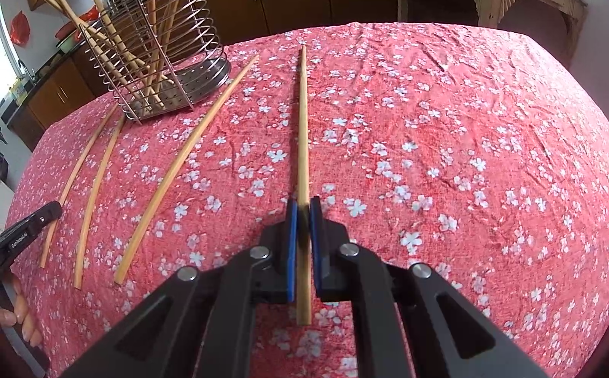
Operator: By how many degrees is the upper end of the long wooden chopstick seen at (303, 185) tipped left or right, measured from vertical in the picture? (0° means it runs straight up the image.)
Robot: 0°
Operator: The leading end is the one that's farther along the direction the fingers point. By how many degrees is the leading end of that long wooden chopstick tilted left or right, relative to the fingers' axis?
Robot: 0°
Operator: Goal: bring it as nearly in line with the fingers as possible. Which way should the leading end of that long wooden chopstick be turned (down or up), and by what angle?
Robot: Turn it down by 35°
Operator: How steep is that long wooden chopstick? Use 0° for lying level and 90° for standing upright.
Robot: 0°
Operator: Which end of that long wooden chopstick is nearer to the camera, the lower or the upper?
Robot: Lower
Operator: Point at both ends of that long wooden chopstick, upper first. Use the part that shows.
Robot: (303, 44) and (303, 325)
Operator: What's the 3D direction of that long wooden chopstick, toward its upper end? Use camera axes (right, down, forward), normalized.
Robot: (-0.01, -0.86, 0.50)
